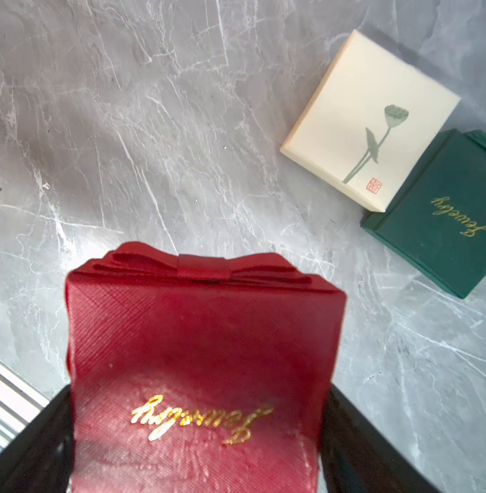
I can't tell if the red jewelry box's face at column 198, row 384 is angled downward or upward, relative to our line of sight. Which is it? down
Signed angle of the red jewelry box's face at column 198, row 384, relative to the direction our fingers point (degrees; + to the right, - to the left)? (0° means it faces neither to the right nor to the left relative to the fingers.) 1
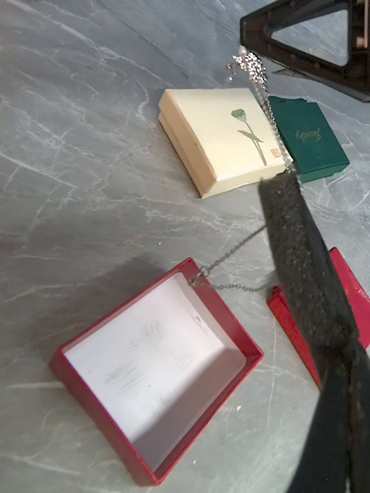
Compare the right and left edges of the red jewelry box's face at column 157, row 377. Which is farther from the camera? right
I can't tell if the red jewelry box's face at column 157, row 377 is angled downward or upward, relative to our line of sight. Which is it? up
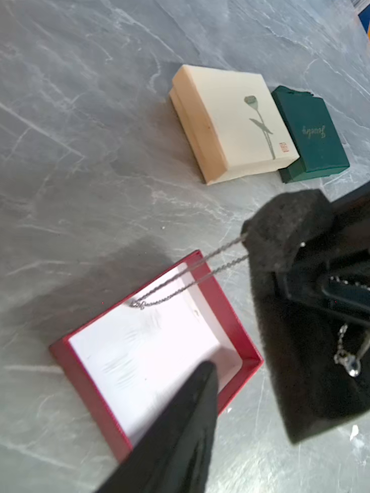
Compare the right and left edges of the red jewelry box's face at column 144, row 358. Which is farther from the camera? right
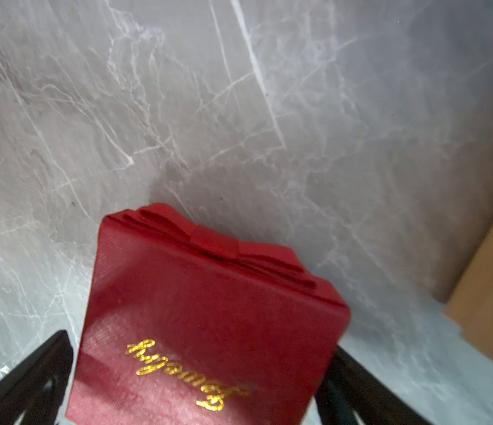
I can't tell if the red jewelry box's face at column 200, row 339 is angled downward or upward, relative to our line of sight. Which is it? down
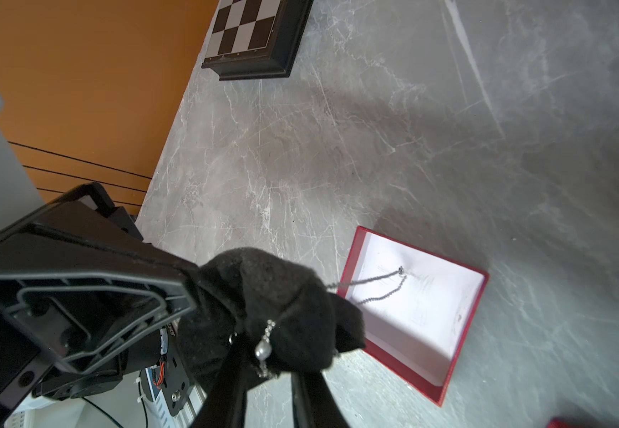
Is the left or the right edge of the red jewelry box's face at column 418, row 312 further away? left
